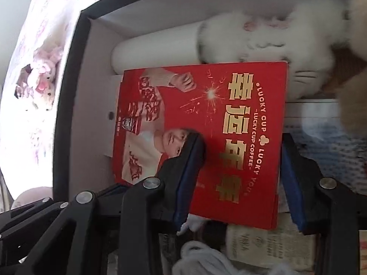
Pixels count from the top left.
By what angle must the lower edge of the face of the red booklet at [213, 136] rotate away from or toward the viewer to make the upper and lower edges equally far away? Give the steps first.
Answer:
Normal (right, down, forward): [-0.63, -0.04, -0.78]
Result: Turn it 2° away from the viewer.
